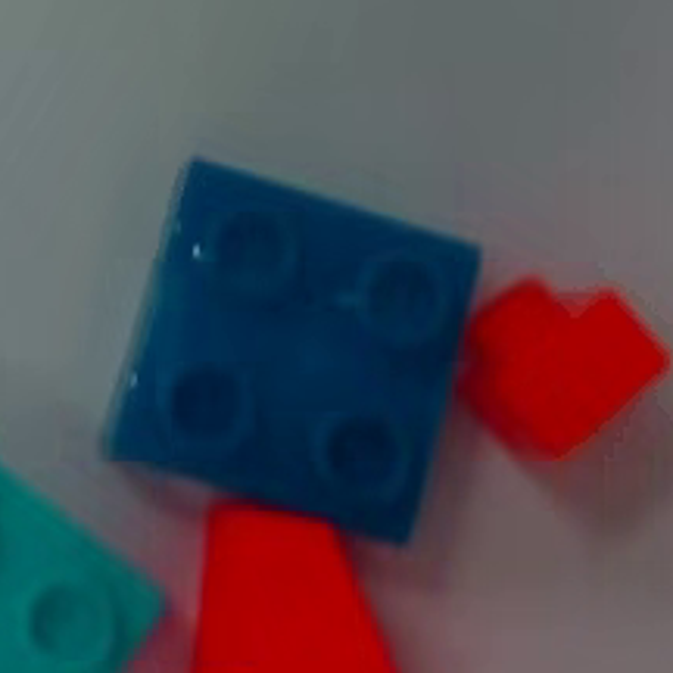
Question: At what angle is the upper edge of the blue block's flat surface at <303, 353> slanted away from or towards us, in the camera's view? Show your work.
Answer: Normal (right, down, forward): [0.20, -0.02, -0.98]
Result: 1° away

